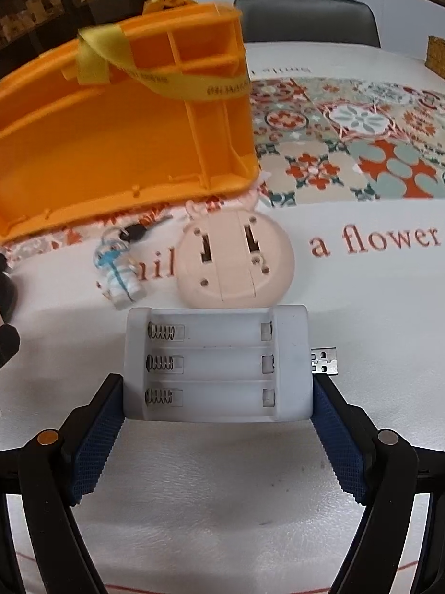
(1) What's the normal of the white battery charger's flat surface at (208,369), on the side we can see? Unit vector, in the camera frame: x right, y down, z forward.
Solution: [0.00, -0.35, -0.94]
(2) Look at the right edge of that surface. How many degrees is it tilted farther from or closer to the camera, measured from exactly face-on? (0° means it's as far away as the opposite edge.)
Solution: 3° closer
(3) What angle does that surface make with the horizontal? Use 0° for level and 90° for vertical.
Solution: 11°
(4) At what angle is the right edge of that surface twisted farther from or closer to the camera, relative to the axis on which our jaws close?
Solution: 1° closer
